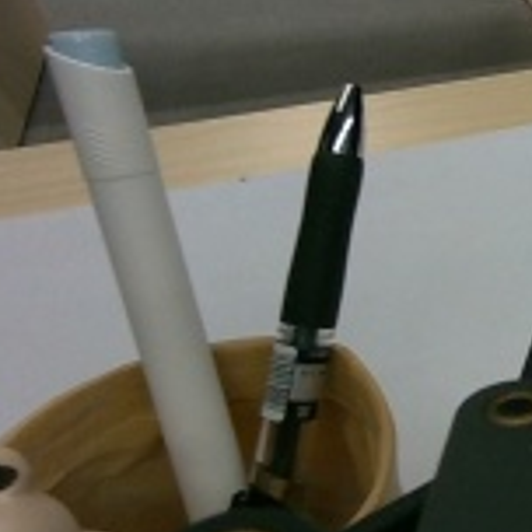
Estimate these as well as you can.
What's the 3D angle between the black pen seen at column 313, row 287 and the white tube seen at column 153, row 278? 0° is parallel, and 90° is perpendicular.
27°.
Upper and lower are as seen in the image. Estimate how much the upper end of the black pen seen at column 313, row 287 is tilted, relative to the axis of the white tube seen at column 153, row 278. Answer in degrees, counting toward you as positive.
-16
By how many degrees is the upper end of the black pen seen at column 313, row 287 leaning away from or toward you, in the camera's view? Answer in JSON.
{"direction": "away", "degrees": 3}
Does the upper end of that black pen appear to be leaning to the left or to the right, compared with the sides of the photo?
Right.
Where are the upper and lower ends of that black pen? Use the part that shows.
column 354, row 85 and column 270, row 503
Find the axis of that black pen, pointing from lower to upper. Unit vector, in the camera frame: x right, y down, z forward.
x=0.18, y=-0.98, z=0.06
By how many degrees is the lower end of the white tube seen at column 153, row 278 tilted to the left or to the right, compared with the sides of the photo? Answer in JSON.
{"direction": "right", "degrees": 16}
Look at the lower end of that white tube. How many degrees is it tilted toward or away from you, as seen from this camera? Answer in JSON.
{"direction": "away", "degrees": 12}
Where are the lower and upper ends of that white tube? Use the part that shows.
column 220, row 511 and column 83, row 31
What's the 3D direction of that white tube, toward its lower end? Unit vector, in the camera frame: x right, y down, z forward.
x=0.22, y=0.95, z=0.20
